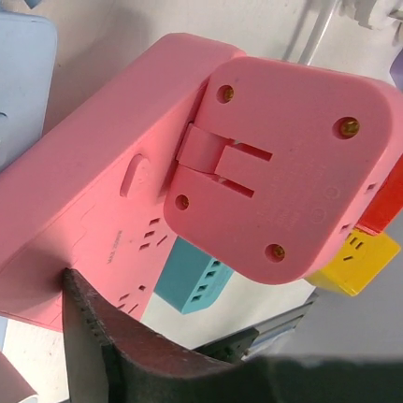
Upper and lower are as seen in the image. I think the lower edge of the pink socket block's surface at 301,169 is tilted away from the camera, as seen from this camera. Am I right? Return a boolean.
True

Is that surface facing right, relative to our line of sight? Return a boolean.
False

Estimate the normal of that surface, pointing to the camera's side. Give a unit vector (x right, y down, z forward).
x=-0.50, y=0.20, z=-0.84

